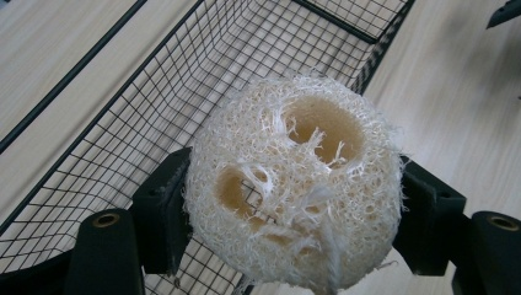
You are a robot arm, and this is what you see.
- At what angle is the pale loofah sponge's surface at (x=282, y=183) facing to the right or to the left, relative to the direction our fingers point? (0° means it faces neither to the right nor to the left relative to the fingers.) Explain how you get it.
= Normal (right, down, forward): x=-0.06, y=-0.32, z=-0.95
Fingers: x=0.00, y=-0.30, z=0.95
Result: 5° left
